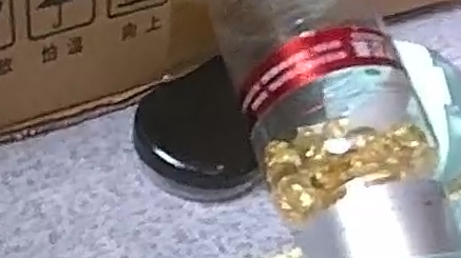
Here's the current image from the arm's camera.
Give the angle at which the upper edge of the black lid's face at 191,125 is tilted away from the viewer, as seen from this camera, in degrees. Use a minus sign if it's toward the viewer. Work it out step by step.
Normal (right, down, forward): x=0.18, y=-0.72, z=-0.67
Result: 47
